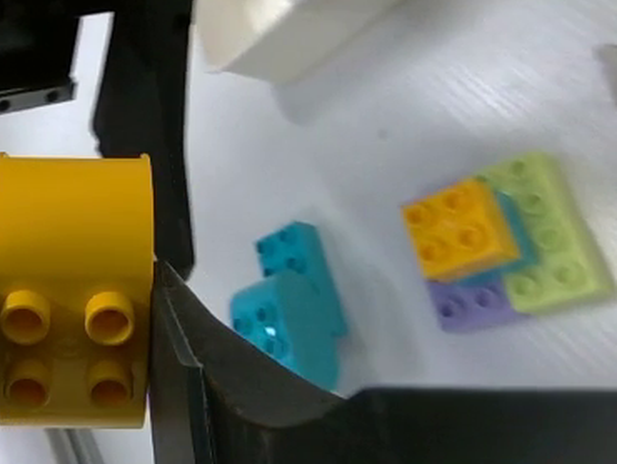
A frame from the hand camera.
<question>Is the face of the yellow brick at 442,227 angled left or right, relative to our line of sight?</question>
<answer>left</answer>
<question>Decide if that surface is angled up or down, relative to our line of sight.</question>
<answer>up</answer>
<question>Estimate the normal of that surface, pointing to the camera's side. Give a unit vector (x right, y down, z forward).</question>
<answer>(-0.52, -0.18, -0.83)</answer>
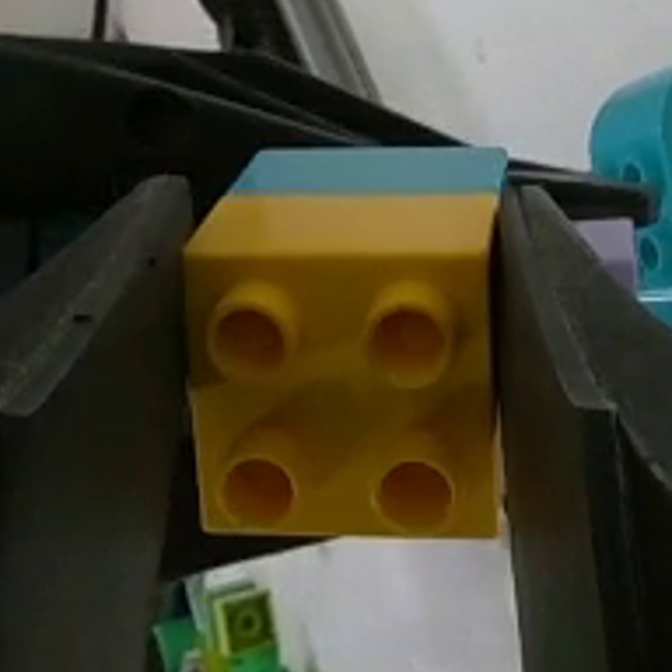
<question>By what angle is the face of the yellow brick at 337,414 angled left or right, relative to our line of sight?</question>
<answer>left by 9 degrees</answer>
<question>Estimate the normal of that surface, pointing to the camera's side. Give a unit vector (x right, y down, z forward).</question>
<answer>(-0.13, 0.39, -0.91)</answer>
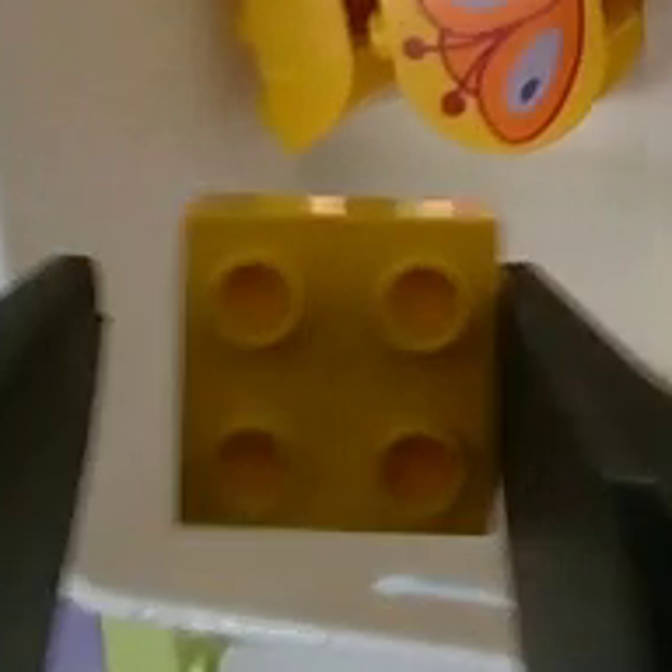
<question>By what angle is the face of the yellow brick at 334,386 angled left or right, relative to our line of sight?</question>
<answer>left by 3 degrees</answer>
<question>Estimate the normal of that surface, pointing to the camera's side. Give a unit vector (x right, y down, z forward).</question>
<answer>(-0.05, 0.16, -0.99)</answer>
